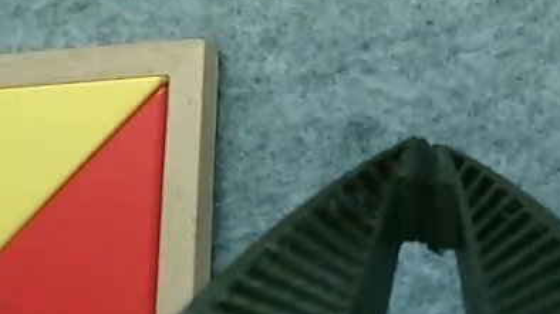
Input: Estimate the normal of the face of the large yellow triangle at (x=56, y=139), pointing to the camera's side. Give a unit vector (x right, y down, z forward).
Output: [-0.34, -0.08, -0.94]
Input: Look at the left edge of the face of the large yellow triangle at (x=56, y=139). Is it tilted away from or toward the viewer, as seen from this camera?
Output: Away.
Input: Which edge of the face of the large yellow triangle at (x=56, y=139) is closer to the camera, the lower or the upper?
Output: Lower.
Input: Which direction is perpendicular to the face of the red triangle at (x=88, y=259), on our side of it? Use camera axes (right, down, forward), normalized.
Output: [-0.32, -0.06, -0.95]
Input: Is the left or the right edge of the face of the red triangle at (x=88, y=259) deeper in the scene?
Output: Left.
